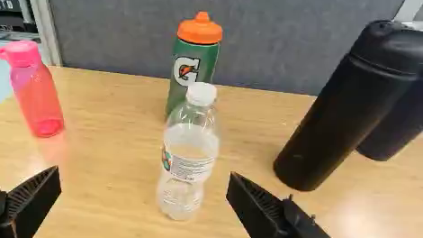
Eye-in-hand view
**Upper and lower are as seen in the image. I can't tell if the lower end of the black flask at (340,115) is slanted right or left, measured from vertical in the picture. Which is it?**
left

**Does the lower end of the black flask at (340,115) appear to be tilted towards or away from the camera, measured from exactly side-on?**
away

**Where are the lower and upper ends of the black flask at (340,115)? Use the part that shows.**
(293,188) and (396,22)

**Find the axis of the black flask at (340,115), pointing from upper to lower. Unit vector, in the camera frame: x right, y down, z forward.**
(-0.18, 0.82, 0.55)

